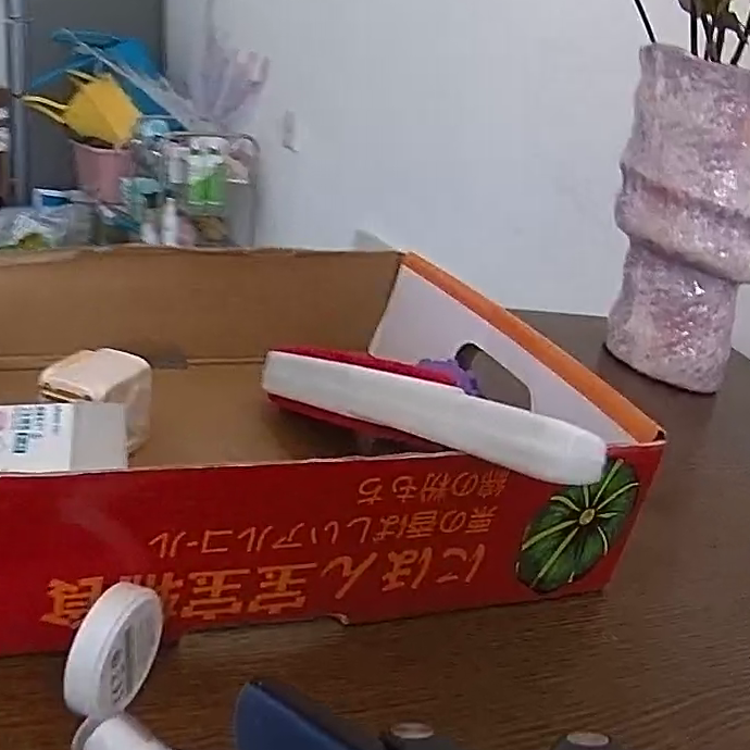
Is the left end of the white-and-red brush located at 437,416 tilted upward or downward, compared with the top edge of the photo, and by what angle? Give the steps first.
Ends: left 263,369; right 607,468
Result: upward by 16°
